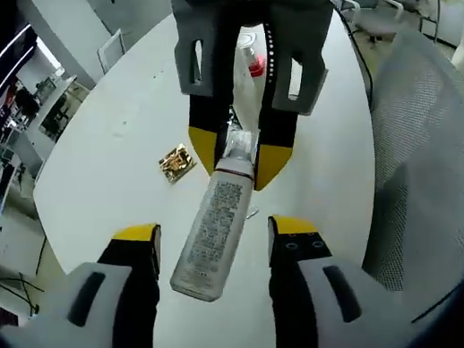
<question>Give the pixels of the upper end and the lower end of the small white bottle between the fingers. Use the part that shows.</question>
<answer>(x=246, y=129) and (x=191, y=296)</answer>
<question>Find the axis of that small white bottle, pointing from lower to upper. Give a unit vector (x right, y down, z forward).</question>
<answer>[0.24, -0.81, 0.54]</answer>
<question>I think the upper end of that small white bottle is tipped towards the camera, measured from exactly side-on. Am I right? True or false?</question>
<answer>false</answer>
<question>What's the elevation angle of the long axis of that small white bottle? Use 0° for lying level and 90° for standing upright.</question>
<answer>13 deg</answer>
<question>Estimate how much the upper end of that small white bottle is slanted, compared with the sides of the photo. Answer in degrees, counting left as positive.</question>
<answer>-18</answer>
